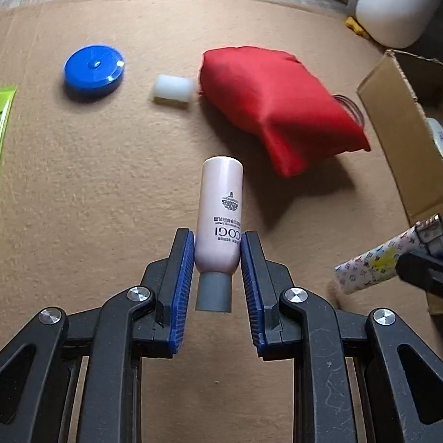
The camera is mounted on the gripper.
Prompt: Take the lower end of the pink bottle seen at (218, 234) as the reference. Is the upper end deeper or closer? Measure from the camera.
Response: Deeper

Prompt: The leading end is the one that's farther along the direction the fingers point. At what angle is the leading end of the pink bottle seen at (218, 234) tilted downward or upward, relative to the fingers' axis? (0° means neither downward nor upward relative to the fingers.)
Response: Up by 49 degrees

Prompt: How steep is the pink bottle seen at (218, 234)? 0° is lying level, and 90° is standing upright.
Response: 2 degrees

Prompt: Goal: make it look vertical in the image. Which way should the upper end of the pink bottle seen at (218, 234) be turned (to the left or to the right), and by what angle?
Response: Turn it left by 5 degrees

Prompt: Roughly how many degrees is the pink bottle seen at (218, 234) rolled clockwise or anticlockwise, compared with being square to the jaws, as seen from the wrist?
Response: Clockwise by 7 degrees

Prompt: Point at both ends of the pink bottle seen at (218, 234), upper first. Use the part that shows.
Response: (224, 156) and (211, 311)

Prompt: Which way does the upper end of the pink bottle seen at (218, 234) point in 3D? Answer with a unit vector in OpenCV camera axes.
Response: (0.08, -0.97, 0.25)

